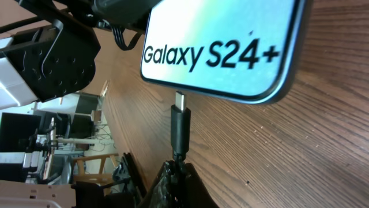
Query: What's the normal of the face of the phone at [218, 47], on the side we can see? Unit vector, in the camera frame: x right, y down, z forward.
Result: x=-0.72, y=-0.08, z=-0.69
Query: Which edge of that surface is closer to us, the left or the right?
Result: the right edge
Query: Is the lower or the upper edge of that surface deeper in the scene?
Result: the upper edge
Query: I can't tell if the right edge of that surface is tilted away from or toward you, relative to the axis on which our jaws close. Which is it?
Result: toward me
